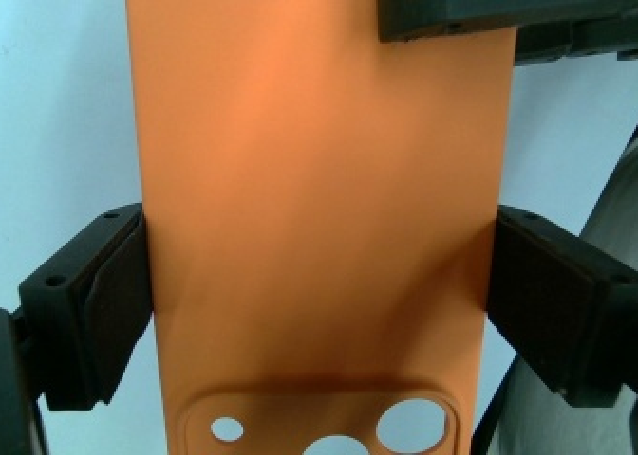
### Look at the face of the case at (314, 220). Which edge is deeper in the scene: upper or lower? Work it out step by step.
Normal (right, down, forward): x=0.11, y=0.26, z=-0.96
Result: the lower edge

